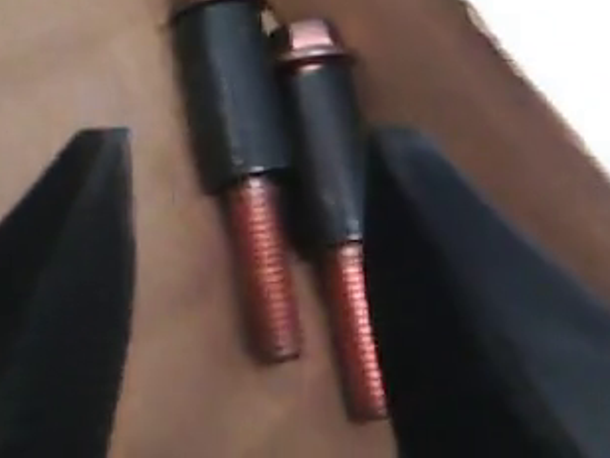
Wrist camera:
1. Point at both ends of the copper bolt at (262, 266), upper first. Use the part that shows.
(246, 177) and (279, 362)
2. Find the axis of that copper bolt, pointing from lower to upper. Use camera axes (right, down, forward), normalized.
x=-0.19, y=-0.98, z=0.05
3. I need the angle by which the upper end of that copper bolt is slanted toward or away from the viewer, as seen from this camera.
Away by 1 degree
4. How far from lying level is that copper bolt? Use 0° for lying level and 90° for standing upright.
7 degrees
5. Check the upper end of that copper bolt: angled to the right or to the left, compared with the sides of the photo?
Left
